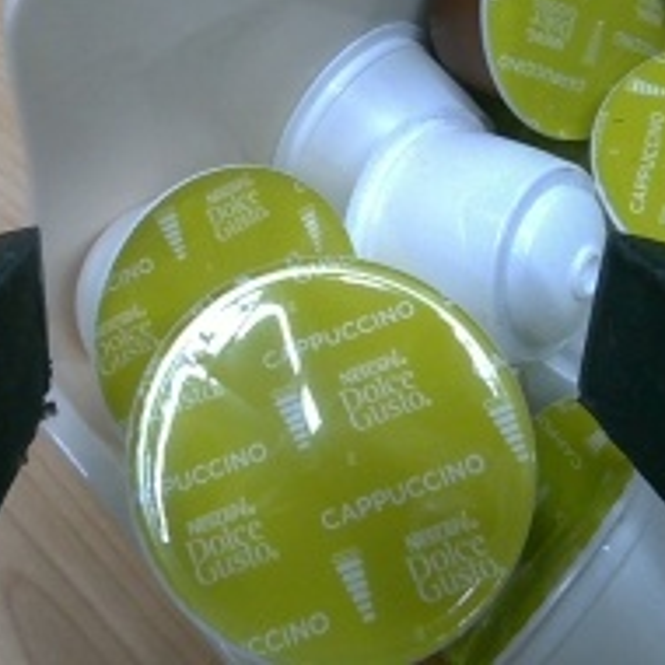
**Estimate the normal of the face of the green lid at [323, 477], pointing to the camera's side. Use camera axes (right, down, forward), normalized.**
(0.05, -0.18, -0.98)

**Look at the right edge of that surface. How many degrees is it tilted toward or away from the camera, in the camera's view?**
away by 2 degrees

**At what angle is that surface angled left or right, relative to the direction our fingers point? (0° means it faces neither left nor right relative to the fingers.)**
left by 5 degrees

